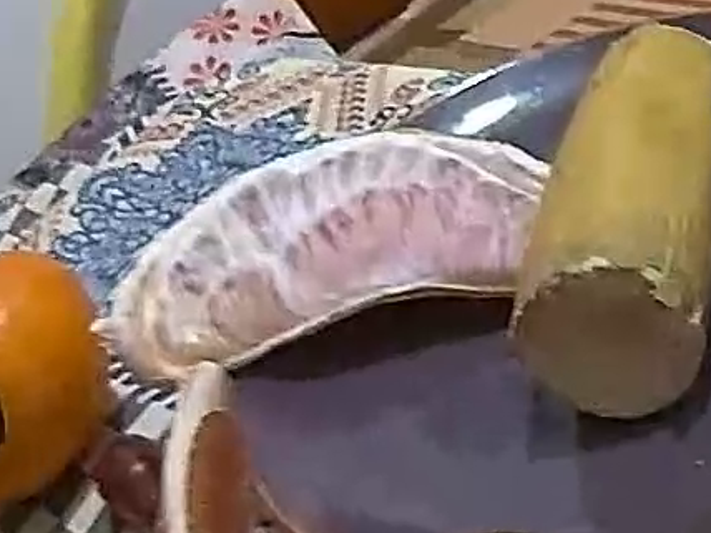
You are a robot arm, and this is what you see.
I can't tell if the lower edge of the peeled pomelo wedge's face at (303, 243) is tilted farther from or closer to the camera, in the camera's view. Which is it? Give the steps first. Normal (right, down, forward): (-0.18, -0.53, -0.83)
Result: Closer.
